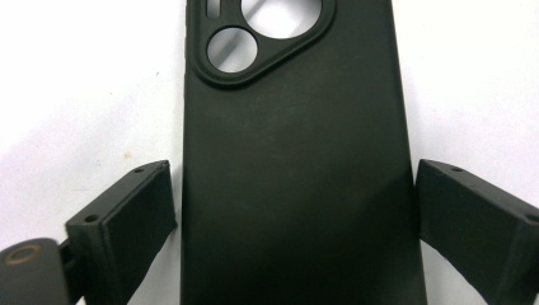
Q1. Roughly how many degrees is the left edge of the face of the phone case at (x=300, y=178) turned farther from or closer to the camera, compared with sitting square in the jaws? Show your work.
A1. Normal (right, down, forward): [-0.01, -0.13, -0.99]
Line between the fingertips: [1.00, 0.00, 0.00]
Result: 1° farther

